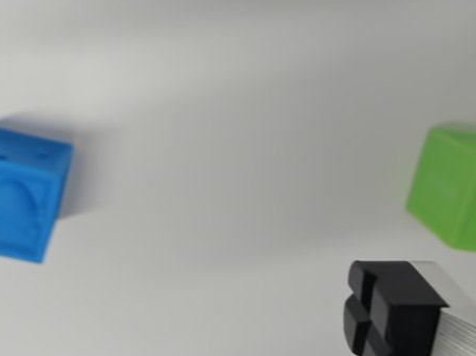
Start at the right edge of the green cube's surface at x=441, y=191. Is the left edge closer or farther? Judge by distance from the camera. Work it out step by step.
Normal (right, down, forward): (-0.96, -0.14, -0.26)
Result: Farther

